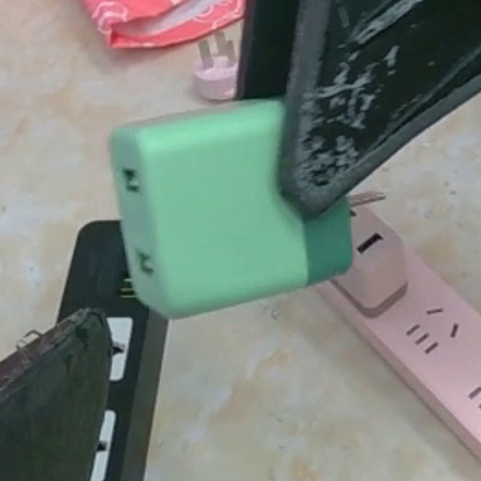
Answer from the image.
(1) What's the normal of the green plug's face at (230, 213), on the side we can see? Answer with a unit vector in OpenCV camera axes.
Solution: (0.34, 0.14, -0.93)
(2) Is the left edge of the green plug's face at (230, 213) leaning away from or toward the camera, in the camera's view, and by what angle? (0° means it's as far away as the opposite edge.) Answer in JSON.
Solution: {"direction": "toward", "degrees": 19}
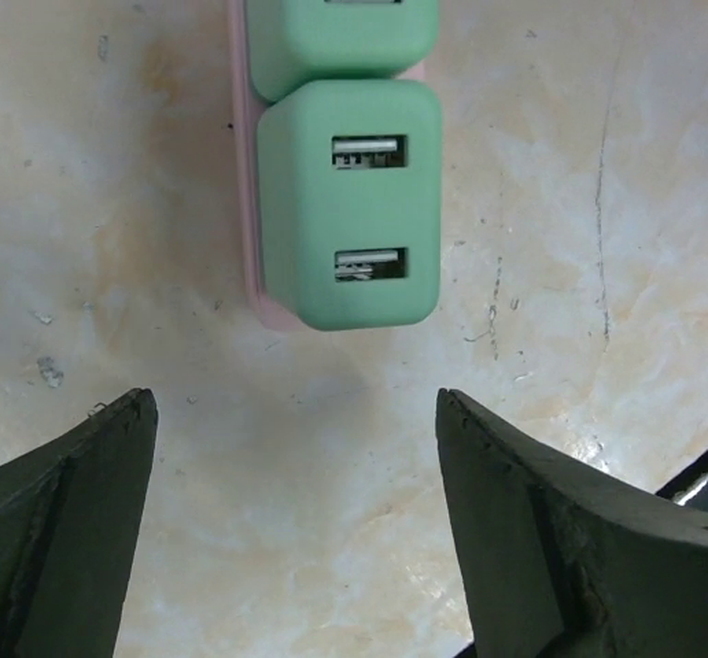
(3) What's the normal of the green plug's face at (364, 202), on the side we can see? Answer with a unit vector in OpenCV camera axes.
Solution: (0.26, 0.21, -0.94)
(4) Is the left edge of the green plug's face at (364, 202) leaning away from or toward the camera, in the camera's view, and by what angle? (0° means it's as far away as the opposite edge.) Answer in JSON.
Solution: {"direction": "toward", "degrees": 16}
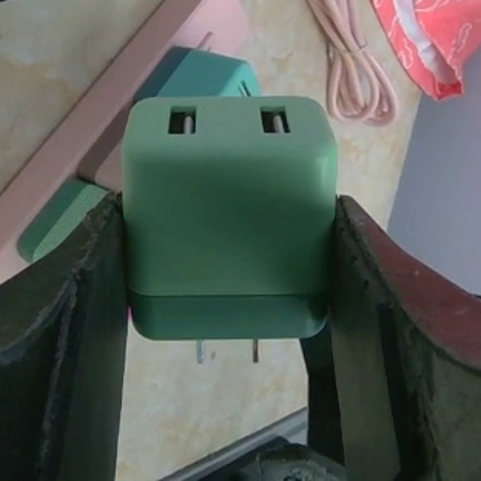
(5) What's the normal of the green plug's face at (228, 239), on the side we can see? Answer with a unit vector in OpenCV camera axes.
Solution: (0.05, 0.53, -0.85)
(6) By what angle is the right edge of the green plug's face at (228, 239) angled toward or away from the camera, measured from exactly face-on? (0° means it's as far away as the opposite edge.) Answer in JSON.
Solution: {"direction": "away", "degrees": 2}
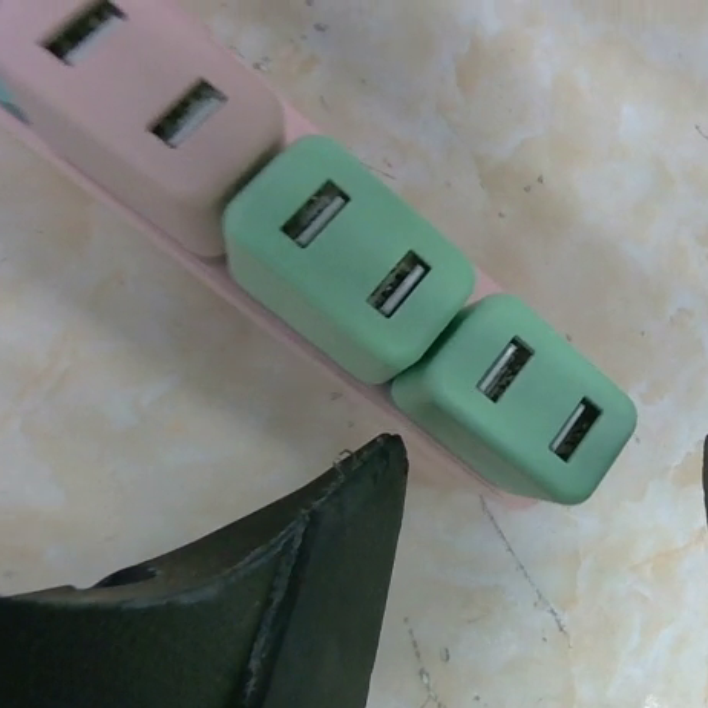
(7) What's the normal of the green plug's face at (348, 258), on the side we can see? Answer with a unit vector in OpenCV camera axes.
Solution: (0.08, -0.08, -0.99)
